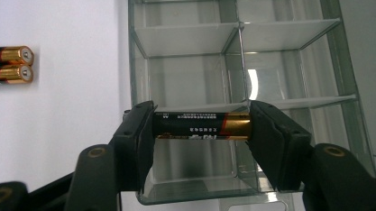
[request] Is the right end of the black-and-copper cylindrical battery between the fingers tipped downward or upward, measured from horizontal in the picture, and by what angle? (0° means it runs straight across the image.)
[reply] Downward by 1°.
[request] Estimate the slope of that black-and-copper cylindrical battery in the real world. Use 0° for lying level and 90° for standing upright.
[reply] 0°.
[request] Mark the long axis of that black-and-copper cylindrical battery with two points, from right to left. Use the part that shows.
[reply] x=250, y=126 and x=152, y=125
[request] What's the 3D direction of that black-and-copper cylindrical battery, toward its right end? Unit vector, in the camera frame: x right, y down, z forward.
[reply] x=1.00, y=0.02, z=0.02
